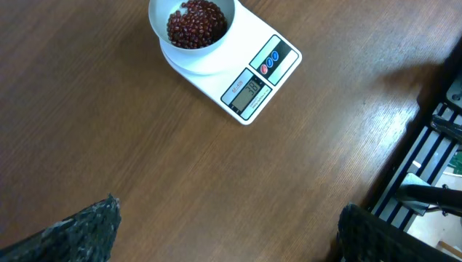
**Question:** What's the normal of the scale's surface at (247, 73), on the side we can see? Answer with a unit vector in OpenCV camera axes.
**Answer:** x=0.09, y=-0.04, z=-1.00

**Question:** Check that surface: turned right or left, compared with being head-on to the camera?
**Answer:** right

